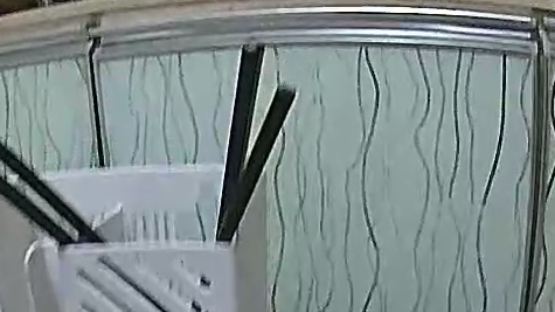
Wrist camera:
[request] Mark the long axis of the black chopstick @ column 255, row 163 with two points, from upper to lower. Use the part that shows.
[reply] column 289, row 86 and column 221, row 242
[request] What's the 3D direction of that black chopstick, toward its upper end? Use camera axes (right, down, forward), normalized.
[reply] [0.34, -0.74, -0.58]
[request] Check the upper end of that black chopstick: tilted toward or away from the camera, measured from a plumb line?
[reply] Toward the camera.
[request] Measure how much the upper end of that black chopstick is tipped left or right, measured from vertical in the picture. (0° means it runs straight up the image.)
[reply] Right by 24 deg.
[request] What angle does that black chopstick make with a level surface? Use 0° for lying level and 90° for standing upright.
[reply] 54 deg.
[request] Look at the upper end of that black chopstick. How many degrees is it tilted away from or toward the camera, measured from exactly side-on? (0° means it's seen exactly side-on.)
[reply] Toward the camera by 37 deg.
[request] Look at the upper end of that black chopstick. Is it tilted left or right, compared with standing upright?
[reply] Right.
